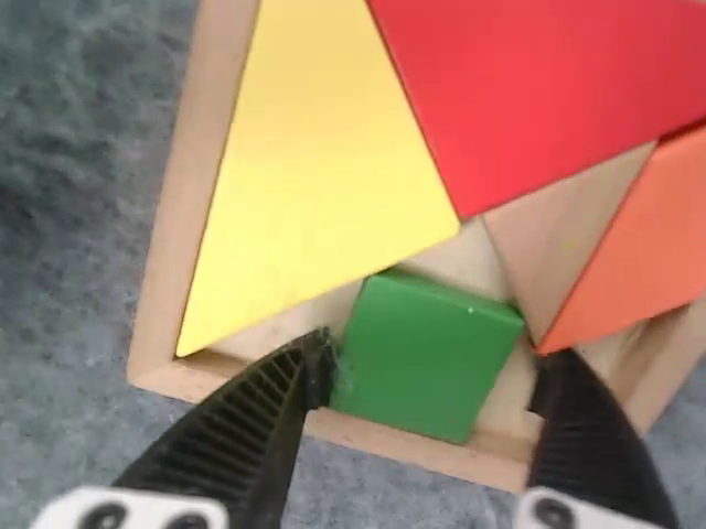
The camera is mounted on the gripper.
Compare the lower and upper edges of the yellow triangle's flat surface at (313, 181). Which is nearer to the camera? upper
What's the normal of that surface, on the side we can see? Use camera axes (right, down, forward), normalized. [-0.06, 0.39, -0.92]
